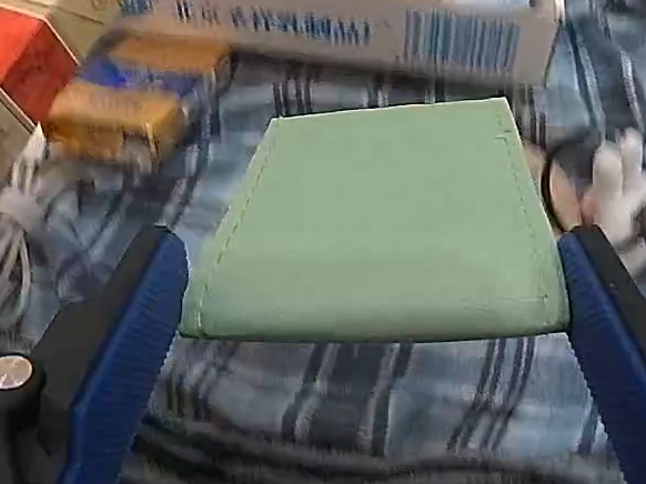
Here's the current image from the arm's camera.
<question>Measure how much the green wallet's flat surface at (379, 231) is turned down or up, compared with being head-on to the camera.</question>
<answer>49° up</answer>
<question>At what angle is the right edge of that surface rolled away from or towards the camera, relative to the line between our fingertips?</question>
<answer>7° towards</answer>
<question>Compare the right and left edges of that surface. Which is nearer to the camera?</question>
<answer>Right</answer>
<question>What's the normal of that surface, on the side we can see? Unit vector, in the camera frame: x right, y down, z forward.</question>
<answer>[-0.15, -0.75, -0.65]</answer>
